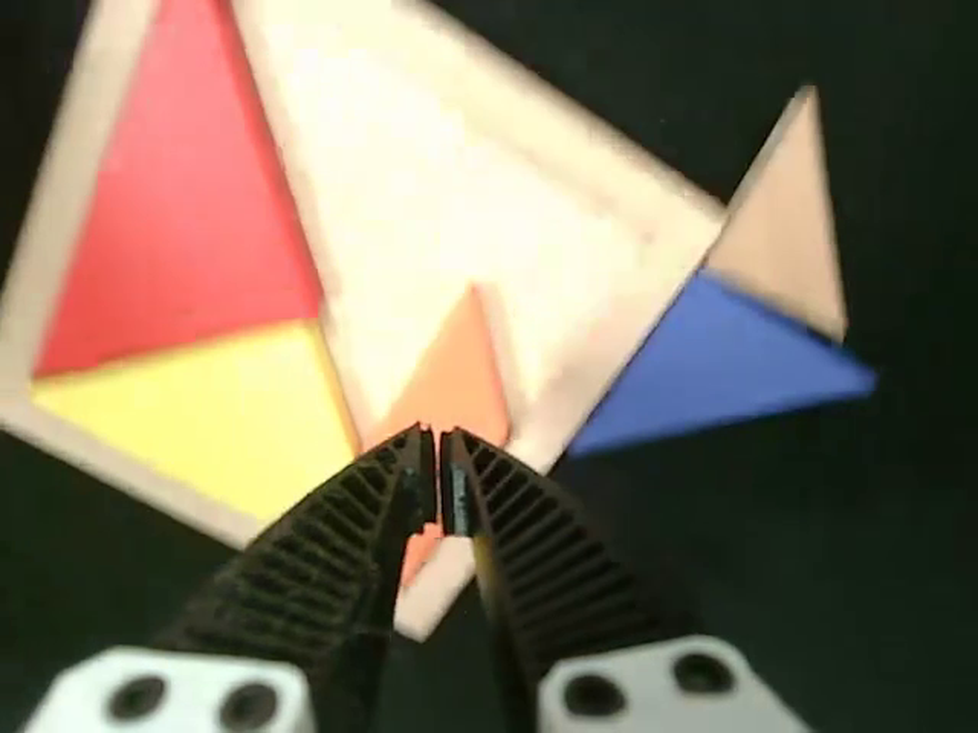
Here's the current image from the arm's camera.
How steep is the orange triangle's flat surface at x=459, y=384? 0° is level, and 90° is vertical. 4 degrees
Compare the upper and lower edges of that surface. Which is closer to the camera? upper
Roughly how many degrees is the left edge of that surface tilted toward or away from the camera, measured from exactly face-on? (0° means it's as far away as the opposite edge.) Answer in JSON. {"direction": "away", "degrees": 7}
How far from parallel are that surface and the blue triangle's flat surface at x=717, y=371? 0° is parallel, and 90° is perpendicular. 4 degrees
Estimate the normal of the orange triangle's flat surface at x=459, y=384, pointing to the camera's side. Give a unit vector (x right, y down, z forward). (-0.07, 0.34, -0.94)
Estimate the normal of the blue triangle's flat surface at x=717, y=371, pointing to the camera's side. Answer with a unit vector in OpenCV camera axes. (-0.05, 0.40, -0.91)
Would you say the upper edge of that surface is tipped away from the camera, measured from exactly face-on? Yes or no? no
